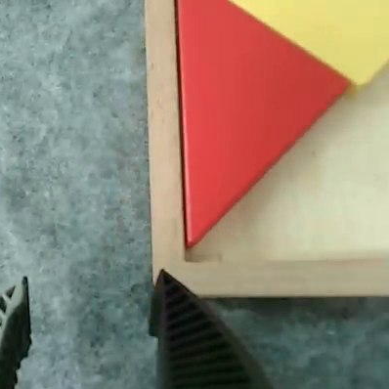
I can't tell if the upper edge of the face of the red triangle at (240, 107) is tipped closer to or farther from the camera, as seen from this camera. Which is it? Farther.
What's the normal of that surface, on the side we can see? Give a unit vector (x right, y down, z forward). [0.05, -0.27, -0.96]
